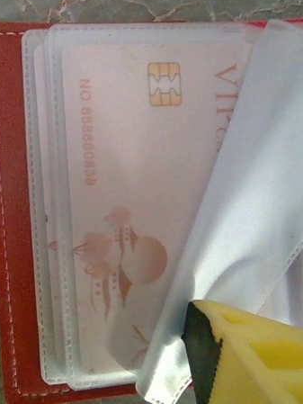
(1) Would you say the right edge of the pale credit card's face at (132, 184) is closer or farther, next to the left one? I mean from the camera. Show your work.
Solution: Normal (right, down, forward): (0.28, 0.07, -0.96)
Result: Farther.
